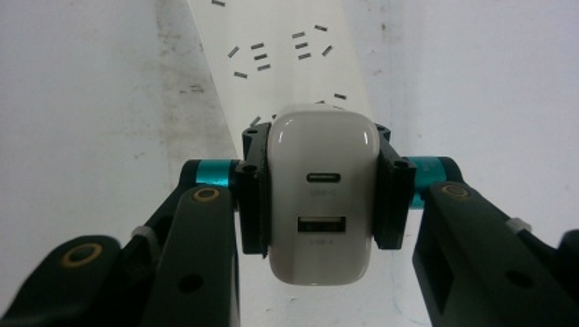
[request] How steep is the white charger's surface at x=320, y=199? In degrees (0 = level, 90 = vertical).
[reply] 12 degrees
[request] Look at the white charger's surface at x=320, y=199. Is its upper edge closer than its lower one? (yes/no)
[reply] yes
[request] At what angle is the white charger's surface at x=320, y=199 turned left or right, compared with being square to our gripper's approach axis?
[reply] 2 degrees left
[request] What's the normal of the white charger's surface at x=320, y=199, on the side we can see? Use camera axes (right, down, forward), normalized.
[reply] [-0.02, 0.22, -0.98]
